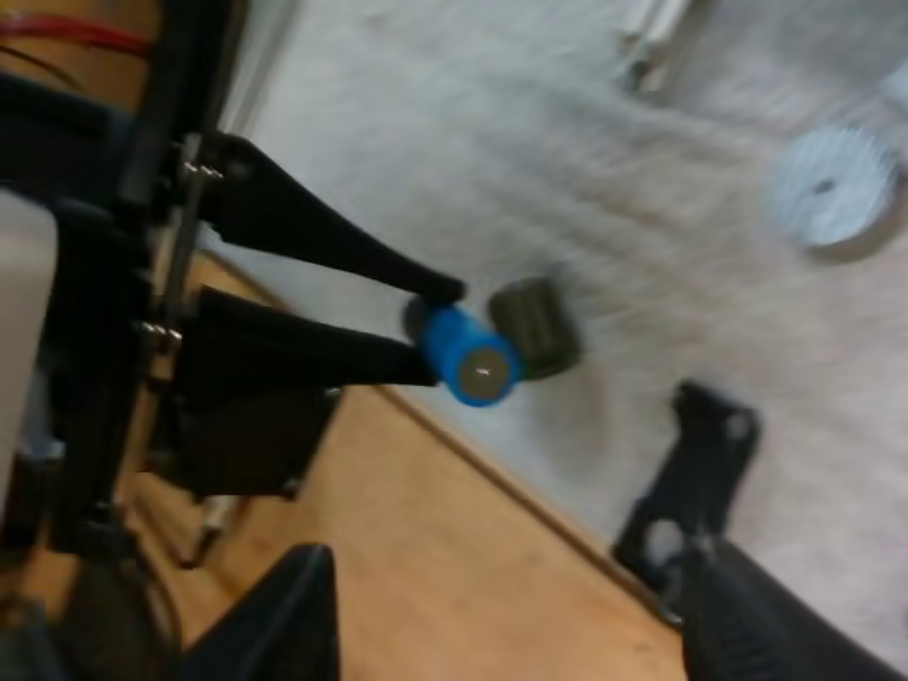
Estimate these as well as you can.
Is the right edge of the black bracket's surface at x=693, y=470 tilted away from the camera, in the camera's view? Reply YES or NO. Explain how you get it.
Normal (right, down, forward): (-0.57, -0.23, -0.79)
Result: NO
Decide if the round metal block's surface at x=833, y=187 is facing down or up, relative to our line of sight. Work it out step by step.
Normal (right, down, forward): (-0.65, -0.19, -0.73)
Result: up
